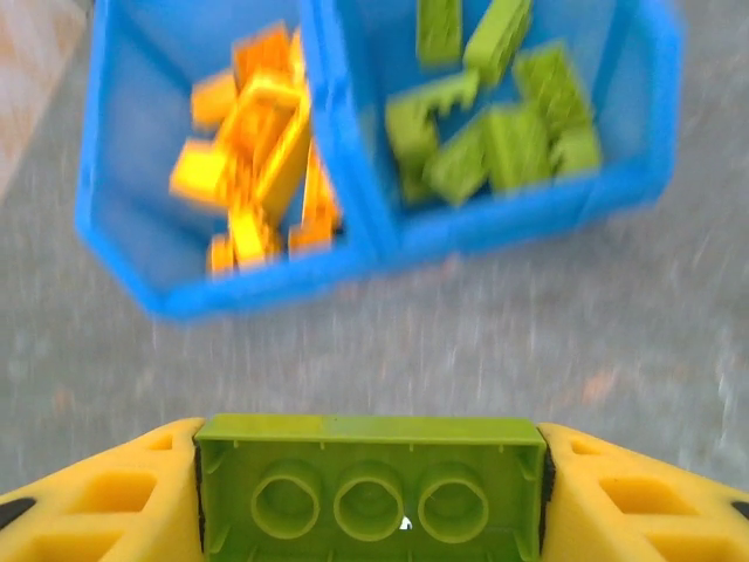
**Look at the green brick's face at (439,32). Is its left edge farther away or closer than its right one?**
farther away

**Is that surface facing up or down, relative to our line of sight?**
up

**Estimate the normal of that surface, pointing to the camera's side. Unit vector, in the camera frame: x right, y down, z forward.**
x=-0.23, y=-0.18, z=-0.96

